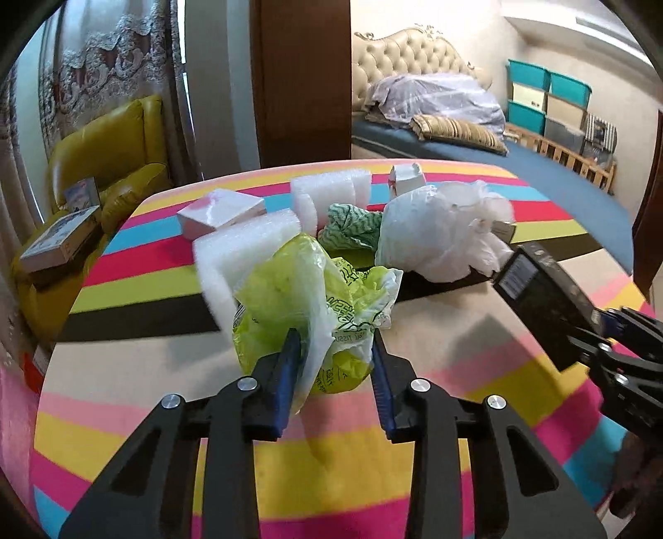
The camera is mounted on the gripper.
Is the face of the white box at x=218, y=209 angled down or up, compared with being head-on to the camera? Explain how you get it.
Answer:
Normal (right, down, forward): x=-0.01, y=-0.75, z=-0.66
Result: up
